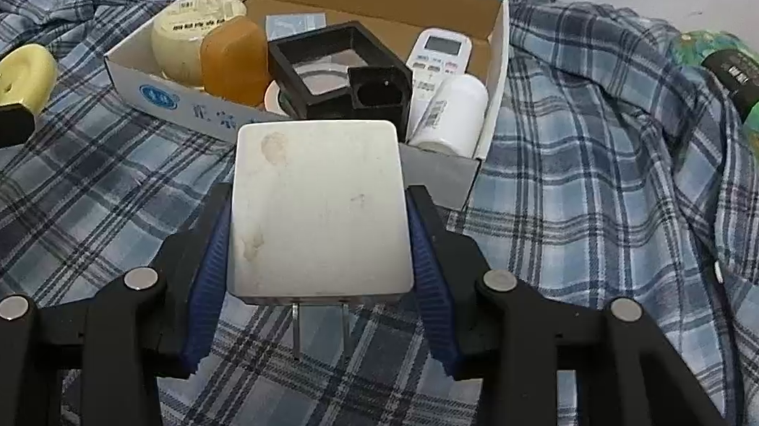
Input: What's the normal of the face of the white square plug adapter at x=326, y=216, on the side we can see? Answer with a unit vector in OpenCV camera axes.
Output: [0.07, -0.31, -0.95]
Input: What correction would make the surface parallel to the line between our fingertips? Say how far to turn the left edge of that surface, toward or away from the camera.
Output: Turn it 4° toward the camera
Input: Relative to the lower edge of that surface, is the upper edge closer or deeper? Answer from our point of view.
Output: Deeper
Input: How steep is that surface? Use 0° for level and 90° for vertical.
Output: 19°
